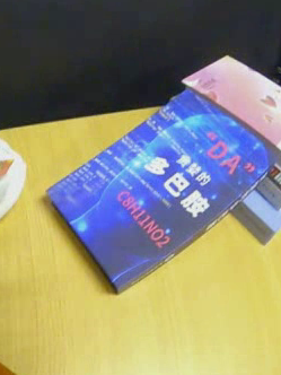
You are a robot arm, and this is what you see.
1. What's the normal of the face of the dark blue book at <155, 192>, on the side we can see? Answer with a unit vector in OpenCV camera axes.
(-0.03, -0.50, -0.86)
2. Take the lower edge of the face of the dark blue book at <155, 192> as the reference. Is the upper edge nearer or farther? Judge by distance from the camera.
Farther.
